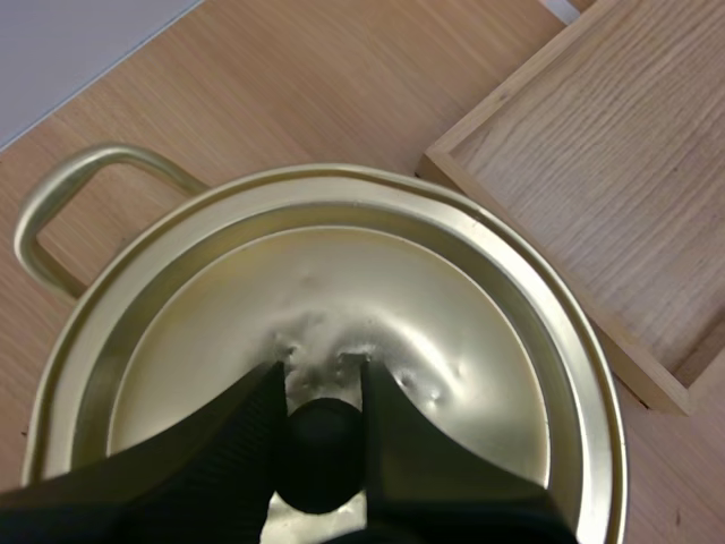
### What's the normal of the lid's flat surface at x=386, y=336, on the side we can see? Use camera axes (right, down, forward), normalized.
x=-0.02, y=-0.17, z=-0.99

